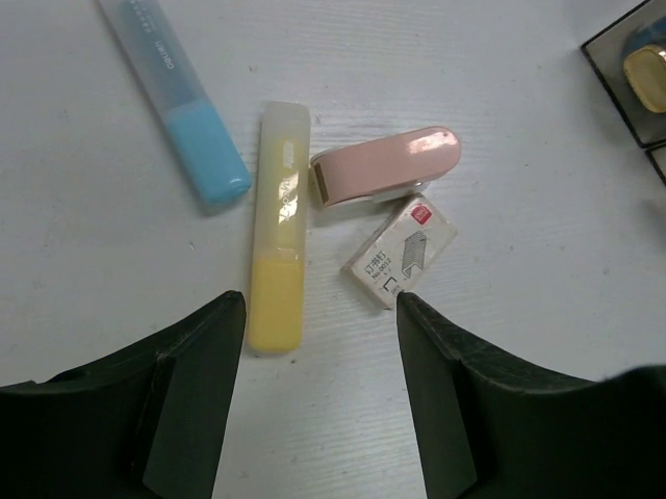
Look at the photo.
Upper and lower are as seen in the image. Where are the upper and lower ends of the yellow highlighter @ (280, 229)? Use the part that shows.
(285, 102) and (276, 353)
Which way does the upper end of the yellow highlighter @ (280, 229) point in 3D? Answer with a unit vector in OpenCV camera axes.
[0.02, -0.99, 0.13]
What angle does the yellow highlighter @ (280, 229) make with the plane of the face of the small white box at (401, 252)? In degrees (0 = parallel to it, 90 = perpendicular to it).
1 degree.
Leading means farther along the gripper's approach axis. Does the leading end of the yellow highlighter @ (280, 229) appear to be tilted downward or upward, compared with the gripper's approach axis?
Up.
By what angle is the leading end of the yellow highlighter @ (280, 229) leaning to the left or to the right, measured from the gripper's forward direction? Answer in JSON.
{"direction": "right", "degrees": 2}
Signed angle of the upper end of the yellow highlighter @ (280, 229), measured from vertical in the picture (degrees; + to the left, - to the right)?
-2
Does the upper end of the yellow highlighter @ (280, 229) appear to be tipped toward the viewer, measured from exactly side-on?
No.
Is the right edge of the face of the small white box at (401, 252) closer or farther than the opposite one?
Farther.
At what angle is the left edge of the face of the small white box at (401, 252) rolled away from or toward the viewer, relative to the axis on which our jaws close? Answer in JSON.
{"direction": "toward", "degrees": 13}
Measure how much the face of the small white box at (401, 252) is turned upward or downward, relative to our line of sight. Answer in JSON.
{"direction": "up", "degrees": 6}
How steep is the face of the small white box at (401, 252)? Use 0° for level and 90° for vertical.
2 degrees.
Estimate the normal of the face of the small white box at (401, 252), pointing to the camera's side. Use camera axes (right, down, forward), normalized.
[0.21, -0.10, -0.97]
